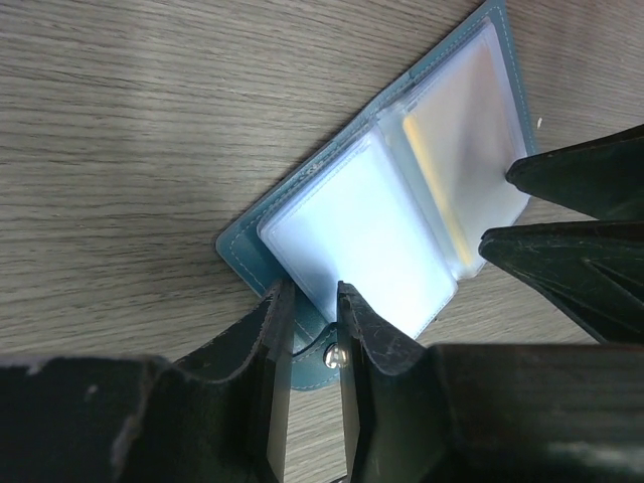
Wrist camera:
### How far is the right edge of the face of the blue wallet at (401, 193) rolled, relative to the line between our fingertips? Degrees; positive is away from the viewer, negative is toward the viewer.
30

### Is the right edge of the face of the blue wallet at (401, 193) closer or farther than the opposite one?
Farther.

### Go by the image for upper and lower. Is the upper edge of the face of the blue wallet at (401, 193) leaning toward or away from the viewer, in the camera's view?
Toward.

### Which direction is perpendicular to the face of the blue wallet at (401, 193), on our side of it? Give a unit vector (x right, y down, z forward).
[0.50, 0.24, -0.83]

